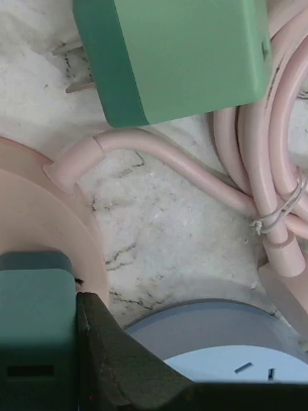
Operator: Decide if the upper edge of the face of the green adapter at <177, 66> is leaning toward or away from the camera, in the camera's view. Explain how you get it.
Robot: Normal (right, down, forward): (-0.22, 0.52, -0.82)
Result: Toward the camera.
